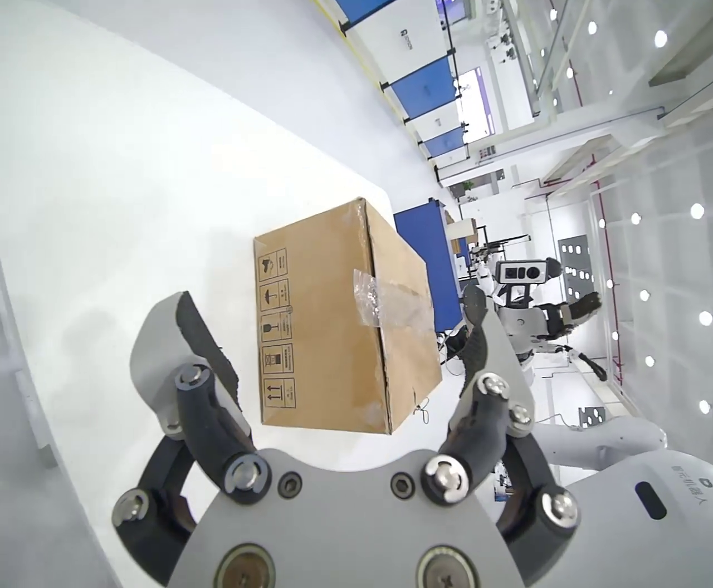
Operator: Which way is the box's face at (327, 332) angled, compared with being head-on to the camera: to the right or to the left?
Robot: to the left
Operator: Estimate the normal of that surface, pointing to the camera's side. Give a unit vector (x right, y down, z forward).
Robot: x=-0.39, y=-0.12, z=-0.91
